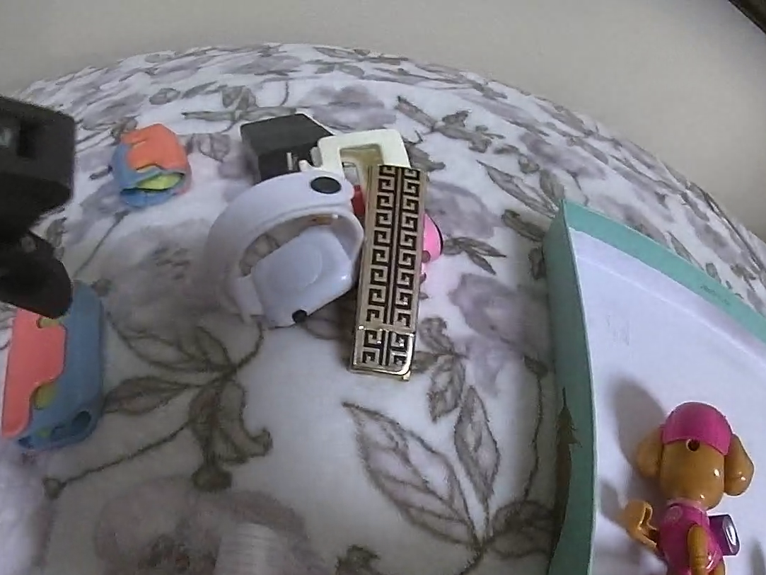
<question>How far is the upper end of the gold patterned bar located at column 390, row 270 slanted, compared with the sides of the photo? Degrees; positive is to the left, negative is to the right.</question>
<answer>-4</answer>
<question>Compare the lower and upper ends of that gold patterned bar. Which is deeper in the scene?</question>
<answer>The upper end</answer>
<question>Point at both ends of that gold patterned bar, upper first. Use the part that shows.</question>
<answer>column 395, row 165 and column 382, row 376</answer>
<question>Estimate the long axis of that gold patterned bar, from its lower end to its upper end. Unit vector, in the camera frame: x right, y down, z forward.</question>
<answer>x=0.08, y=-0.96, z=0.25</answer>
